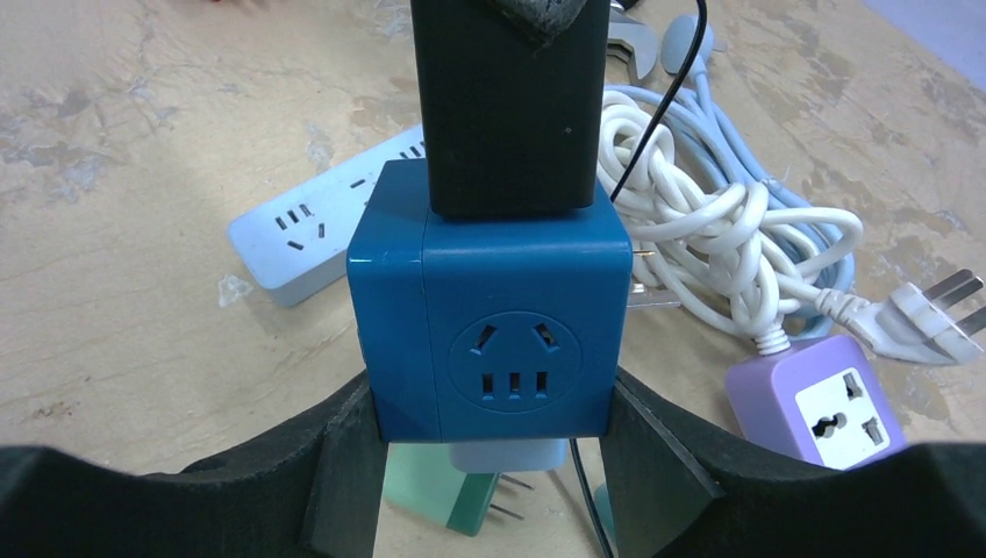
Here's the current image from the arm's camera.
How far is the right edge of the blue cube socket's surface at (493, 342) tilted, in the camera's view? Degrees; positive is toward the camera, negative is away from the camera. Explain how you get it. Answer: Normal (right, down, forward): x=0.02, y=0.48, z=-0.88
Result: -2
